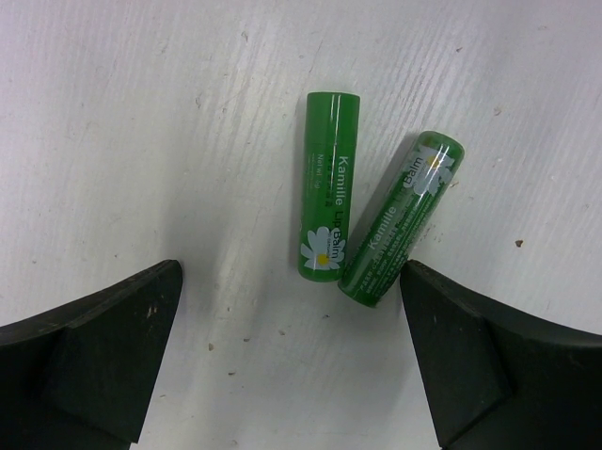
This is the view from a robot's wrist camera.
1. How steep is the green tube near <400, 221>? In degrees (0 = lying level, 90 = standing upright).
1 degree
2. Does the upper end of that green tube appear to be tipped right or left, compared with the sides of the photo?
right
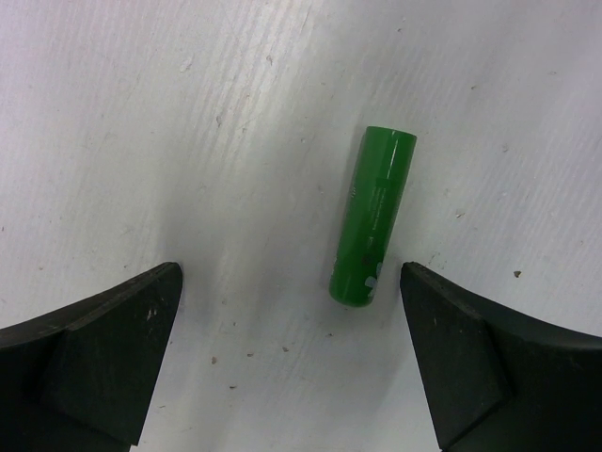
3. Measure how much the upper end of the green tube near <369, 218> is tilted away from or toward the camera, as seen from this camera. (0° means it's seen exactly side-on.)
toward by 6 degrees
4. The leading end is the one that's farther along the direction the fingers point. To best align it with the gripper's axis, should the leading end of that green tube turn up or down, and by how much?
turn it down by 49 degrees
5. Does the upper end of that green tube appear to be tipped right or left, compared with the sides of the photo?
right
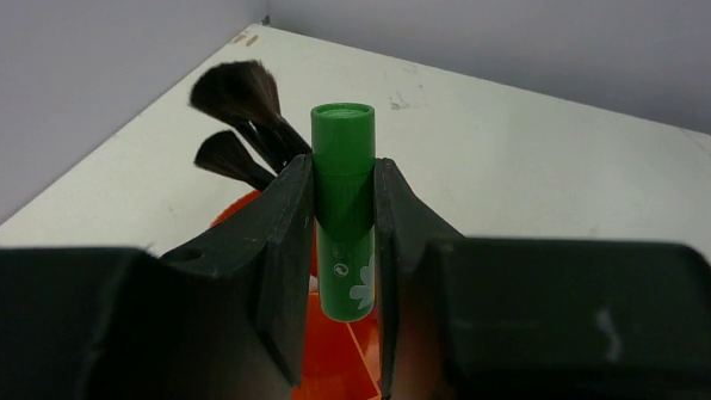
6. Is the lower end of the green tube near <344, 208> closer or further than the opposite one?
further
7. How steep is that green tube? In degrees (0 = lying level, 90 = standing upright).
65 degrees
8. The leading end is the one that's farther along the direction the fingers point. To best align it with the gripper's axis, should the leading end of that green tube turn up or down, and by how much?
turn it down by 53 degrees
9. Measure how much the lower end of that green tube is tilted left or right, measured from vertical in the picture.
right by 2 degrees
